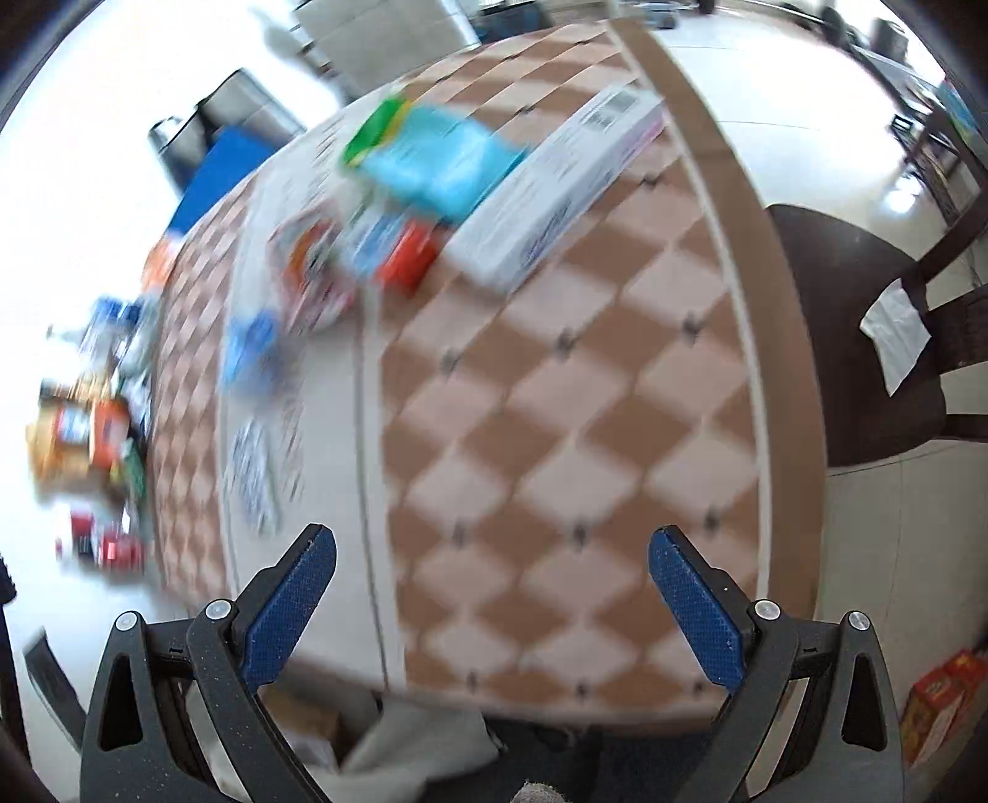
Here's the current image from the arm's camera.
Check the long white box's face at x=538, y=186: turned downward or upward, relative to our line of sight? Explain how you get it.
Normal (right, down, forward): (-0.33, -0.15, -0.93)
Result: Upward.
